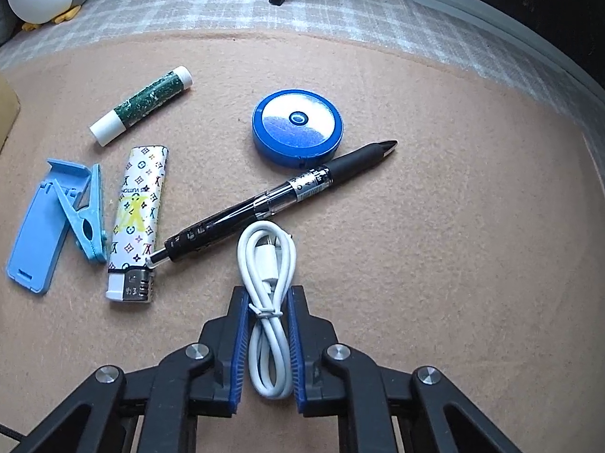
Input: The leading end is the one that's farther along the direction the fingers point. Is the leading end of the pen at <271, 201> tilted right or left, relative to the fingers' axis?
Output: right
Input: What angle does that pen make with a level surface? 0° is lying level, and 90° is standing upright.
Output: 1 deg
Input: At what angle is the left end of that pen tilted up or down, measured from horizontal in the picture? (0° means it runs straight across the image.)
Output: 25 deg down
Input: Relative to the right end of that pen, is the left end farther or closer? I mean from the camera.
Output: closer
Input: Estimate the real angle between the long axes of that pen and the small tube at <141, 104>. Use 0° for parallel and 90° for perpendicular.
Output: 15 deg
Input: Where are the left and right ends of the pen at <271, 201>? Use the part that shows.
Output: <144, 262> and <397, 143>
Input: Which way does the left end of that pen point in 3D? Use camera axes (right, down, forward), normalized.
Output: (-0.85, 0.43, -0.31)
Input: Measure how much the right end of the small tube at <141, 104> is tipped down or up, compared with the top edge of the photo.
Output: 35 deg up
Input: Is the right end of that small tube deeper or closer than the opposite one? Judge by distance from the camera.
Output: deeper
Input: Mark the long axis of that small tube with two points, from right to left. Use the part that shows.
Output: <190, 73> and <96, 139>
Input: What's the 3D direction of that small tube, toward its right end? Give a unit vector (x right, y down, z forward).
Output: (0.69, -0.64, 0.33)
